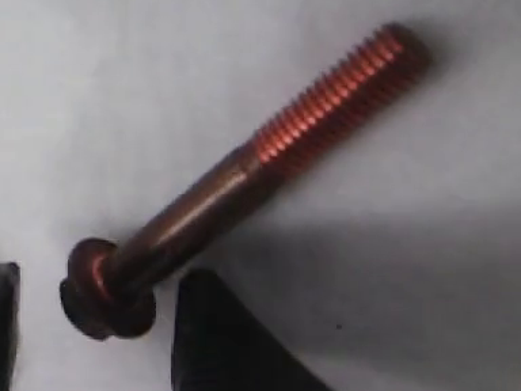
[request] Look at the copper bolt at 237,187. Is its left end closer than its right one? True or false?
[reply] False.
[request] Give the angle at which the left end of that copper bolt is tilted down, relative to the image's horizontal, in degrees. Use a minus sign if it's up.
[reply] 39
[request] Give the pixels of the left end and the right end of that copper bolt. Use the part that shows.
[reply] 72,322 and 419,40
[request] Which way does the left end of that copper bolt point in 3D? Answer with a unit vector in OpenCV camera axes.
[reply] x=-0.72, y=0.59, z=0.36
